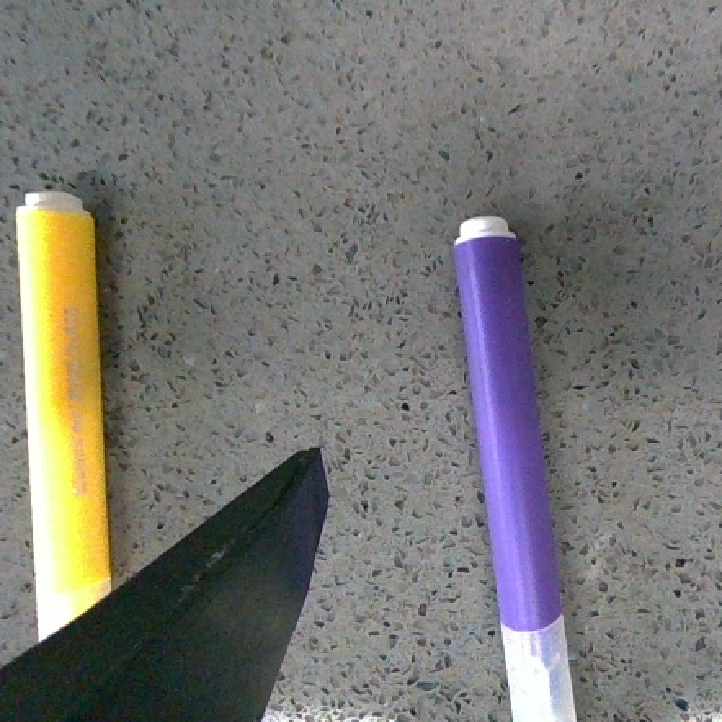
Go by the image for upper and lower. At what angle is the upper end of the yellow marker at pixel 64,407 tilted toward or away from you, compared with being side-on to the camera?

2° toward

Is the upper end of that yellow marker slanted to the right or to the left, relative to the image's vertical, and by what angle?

3° left

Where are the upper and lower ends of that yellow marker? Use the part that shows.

54,191 and 74,631

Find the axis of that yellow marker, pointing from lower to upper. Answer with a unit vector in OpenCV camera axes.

x=-0.06, y=-1.00, z=0.01

